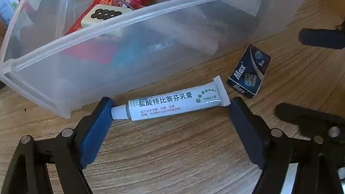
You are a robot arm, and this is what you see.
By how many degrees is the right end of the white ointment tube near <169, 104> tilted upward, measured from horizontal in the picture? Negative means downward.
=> 11
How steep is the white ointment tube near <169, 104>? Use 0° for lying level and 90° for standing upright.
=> 0°
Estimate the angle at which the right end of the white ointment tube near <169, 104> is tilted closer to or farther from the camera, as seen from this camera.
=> farther by 4°
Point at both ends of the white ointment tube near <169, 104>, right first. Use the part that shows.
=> <227, 91> and <111, 113>
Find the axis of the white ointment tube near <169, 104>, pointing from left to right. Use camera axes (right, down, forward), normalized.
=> [0.98, -0.19, 0.08]
